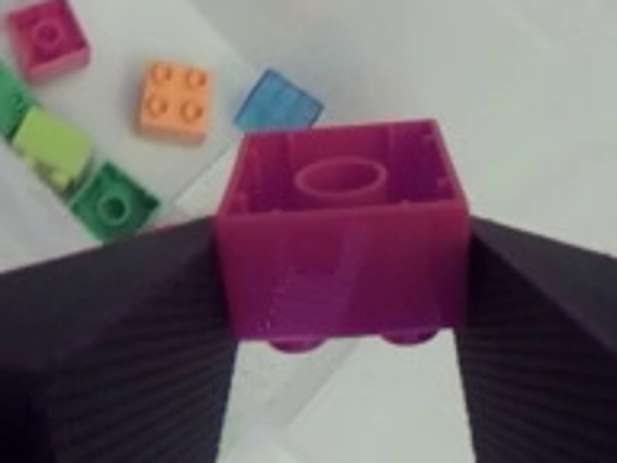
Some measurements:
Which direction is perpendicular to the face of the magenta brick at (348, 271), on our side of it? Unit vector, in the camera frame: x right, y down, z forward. (-0.06, 0.50, -0.86)
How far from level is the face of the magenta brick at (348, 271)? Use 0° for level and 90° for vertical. 48 deg.
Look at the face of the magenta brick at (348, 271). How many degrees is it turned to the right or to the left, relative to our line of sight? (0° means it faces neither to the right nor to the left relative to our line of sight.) Left by 1 deg.
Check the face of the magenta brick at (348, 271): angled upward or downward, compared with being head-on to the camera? Down.
